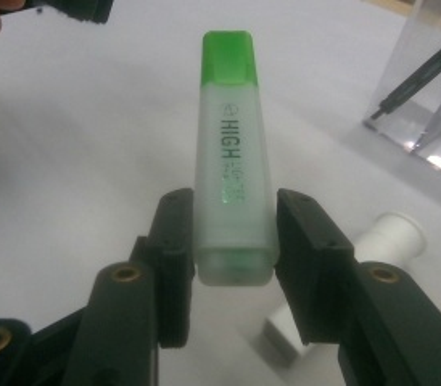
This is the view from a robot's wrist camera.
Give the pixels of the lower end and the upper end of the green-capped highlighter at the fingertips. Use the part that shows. (241, 285) and (223, 31)
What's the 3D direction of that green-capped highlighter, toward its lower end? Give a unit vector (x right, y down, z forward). [0.03, 0.80, -0.59]
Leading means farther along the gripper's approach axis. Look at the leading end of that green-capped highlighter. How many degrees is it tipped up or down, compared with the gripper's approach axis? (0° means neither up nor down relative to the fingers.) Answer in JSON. {"direction": "up", "degrees": 36}
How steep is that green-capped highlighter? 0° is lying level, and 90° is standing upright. 3 degrees
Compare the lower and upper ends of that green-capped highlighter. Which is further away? the upper end
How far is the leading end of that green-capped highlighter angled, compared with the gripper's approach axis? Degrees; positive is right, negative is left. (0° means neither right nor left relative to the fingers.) 0
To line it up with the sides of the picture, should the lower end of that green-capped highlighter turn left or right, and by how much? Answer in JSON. {"turn": "left", "degrees": 4}
